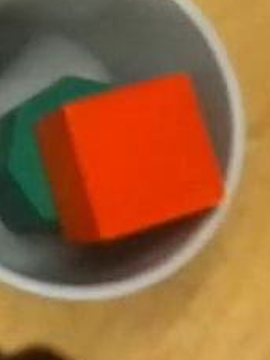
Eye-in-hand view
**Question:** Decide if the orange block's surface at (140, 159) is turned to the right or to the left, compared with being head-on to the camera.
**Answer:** To the right.

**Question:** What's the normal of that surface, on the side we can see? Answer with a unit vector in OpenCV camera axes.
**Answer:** x=0.36, y=0.02, z=-0.93

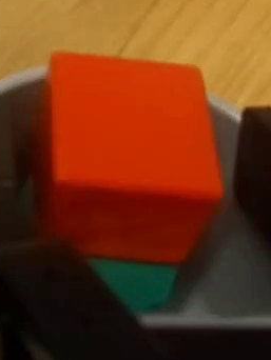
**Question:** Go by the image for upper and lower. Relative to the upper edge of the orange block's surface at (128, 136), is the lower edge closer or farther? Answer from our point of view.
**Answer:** Closer.

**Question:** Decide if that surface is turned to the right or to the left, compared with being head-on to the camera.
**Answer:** To the right.

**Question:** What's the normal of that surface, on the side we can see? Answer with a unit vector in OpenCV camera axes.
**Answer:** x=0.20, y=-0.60, z=-0.78

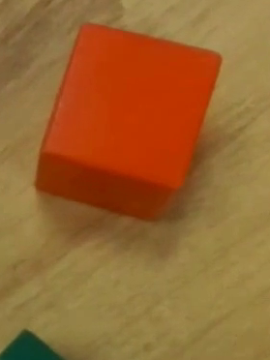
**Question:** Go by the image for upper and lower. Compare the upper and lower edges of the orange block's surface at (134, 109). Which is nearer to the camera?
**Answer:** The lower edge.

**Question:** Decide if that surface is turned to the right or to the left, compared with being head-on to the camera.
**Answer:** To the right.

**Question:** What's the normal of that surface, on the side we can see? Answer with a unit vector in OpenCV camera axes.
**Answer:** x=0.17, y=-0.29, z=-0.94

